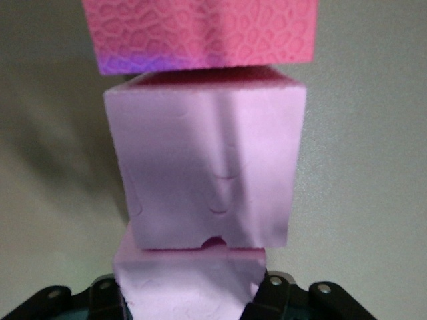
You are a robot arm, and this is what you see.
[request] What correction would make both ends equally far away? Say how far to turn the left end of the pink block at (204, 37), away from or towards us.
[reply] Turn it towards us by 3 degrees.
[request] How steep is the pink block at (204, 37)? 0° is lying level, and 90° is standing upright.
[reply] 0 degrees.
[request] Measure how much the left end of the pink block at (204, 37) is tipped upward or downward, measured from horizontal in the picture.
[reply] Down by 2 degrees.
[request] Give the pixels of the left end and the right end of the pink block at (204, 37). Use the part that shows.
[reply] (91, 41) and (315, 34)
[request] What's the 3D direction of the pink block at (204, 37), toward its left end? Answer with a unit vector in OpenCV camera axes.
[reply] [-1.00, 0.02, 0.02]
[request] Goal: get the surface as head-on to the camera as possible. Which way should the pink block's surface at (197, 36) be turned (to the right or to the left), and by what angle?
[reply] Turn it right by 4 degrees.
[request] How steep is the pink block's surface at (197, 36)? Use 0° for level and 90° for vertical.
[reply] 0 degrees.
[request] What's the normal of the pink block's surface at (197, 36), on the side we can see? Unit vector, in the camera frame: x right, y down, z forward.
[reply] [-0.01, 0.44, -0.90]
